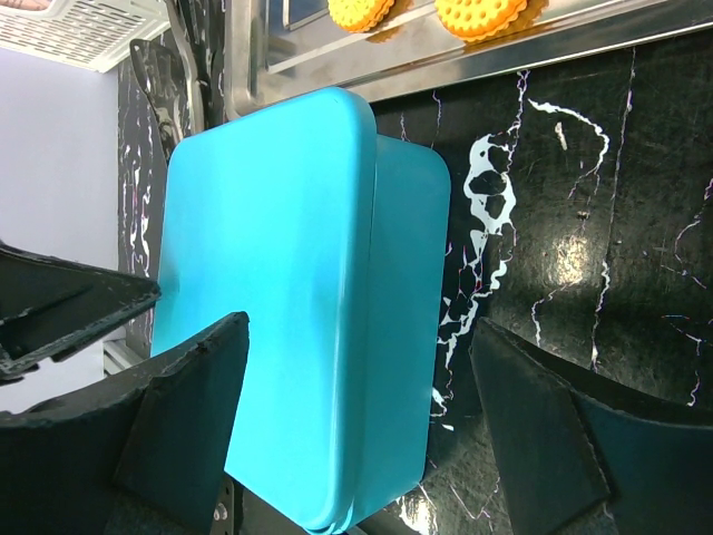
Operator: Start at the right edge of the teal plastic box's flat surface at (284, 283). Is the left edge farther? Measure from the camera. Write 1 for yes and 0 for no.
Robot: 1
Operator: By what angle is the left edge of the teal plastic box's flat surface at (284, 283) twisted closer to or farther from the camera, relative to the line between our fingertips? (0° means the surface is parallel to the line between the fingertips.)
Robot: farther from the camera by 45 degrees
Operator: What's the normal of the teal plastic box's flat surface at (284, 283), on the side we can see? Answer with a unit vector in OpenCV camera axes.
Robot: [-0.71, -0.02, -0.70]
